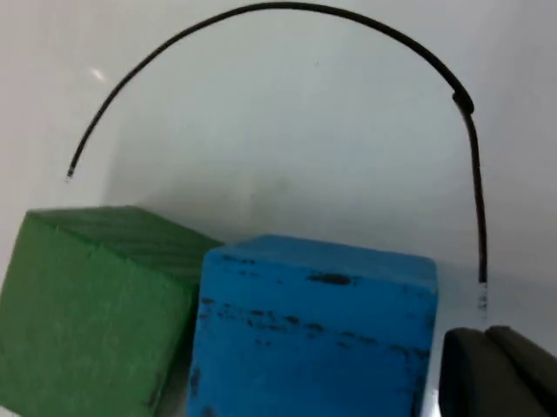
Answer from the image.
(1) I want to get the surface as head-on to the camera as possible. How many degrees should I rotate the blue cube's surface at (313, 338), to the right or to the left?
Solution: Turn it right by 13 degrees.
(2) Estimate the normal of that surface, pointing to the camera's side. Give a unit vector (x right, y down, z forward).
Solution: (-0.28, -0.03, -0.96)
